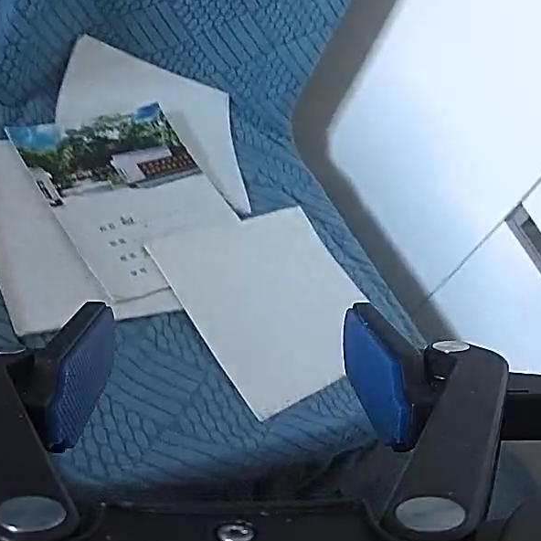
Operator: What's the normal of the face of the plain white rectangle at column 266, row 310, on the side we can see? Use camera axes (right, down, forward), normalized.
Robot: [0.47, -0.60, -0.65]
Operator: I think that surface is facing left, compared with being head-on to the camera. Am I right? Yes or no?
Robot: No.
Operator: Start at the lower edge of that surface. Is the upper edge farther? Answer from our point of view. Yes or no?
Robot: Yes.
